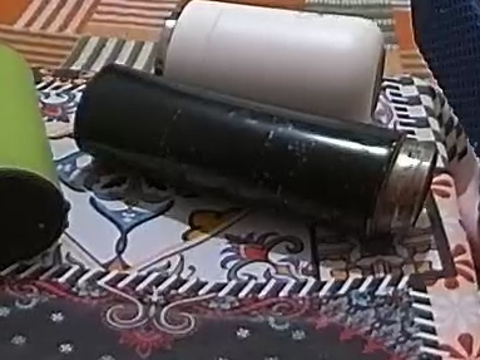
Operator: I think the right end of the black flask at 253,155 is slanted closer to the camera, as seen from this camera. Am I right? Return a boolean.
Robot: True
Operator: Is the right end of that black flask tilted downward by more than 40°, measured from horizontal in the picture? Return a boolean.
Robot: False
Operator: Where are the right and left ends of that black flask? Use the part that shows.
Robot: 430,197 and 78,100
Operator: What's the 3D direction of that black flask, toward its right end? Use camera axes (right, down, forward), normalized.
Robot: (0.90, 0.30, -0.32)
